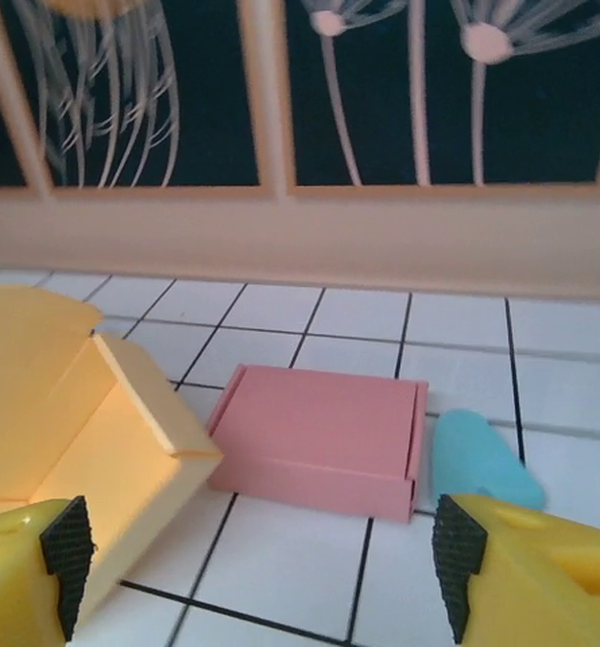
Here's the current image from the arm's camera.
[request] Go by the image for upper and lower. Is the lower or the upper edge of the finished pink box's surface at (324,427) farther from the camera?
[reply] Upper
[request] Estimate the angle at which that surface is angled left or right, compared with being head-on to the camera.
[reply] Left by 4°
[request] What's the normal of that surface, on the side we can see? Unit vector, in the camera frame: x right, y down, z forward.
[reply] (-0.09, -0.83, -0.55)
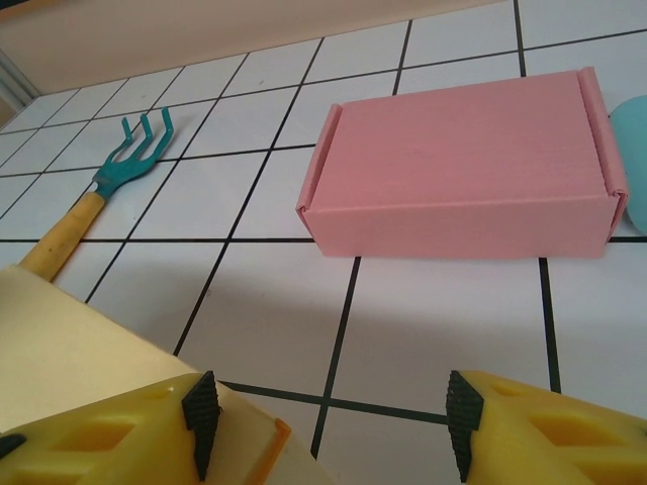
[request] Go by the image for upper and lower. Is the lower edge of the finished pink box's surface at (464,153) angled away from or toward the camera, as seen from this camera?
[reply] Toward
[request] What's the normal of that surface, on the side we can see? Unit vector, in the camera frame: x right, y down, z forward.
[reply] (-0.31, -0.61, -0.73)
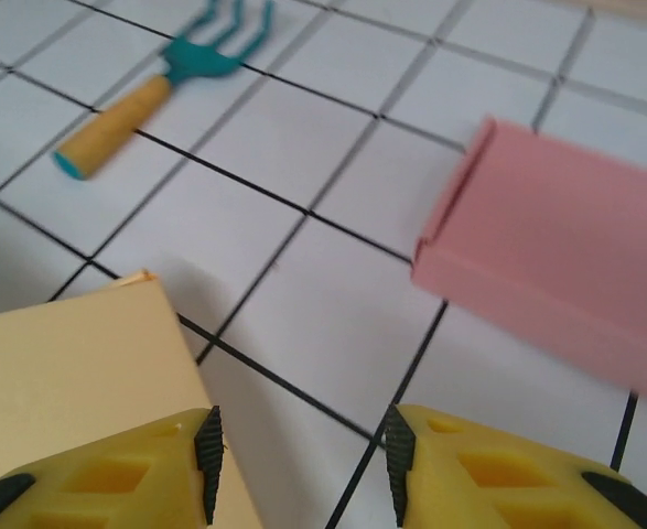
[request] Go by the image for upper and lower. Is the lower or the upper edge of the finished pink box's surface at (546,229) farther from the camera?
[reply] Upper
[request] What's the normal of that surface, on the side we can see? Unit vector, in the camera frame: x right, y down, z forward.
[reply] (-0.01, -0.49, -0.87)
